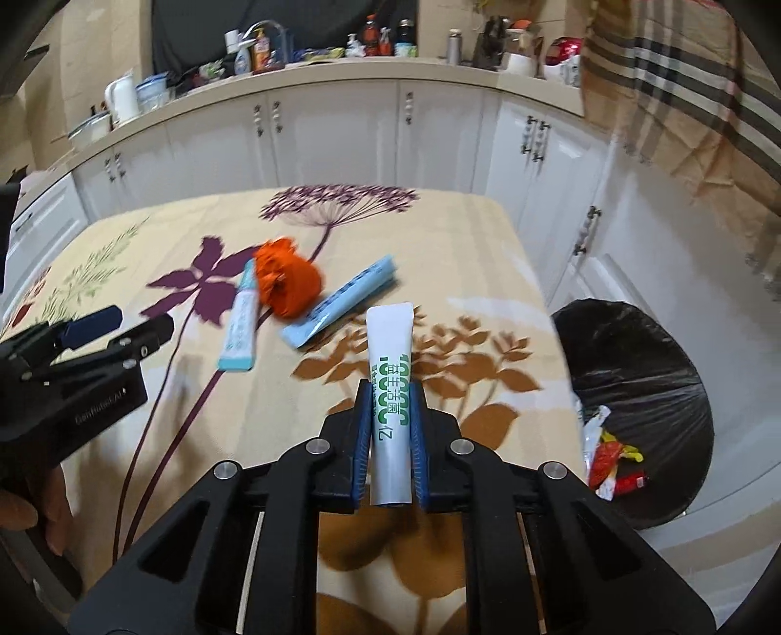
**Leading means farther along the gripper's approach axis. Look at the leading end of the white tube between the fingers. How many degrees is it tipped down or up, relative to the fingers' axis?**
32° up.

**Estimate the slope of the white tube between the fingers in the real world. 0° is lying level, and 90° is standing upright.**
0°.

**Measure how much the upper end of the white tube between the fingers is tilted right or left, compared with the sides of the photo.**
1° left.

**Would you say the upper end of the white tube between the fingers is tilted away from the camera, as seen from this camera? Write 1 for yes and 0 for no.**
1

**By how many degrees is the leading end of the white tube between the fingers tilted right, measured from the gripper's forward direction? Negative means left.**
-1

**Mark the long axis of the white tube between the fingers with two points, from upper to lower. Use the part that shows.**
[389, 302] and [391, 505]

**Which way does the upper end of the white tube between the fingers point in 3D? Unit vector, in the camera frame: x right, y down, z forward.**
x=-0.01, y=-0.74, z=0.67

